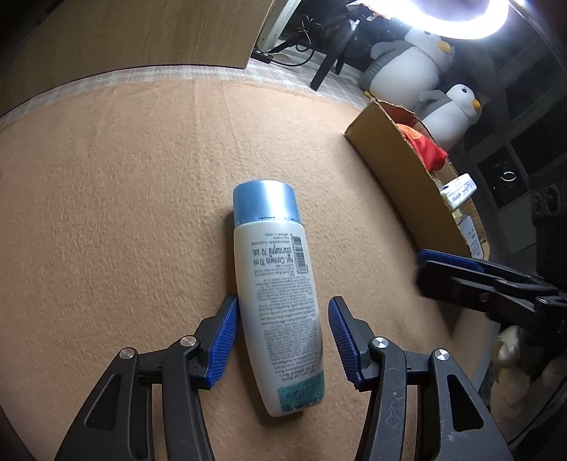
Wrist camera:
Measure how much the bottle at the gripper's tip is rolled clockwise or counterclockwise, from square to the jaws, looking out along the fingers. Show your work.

Ends: upper (262, 179); lower (294, 415)
Axis, lower to upper (right, down, forward): x=-0.13, y=-0.94, z=0.30
Fingers: x=-0.01, y=-0.21, z=0.98
Result: 9° counterclockwise

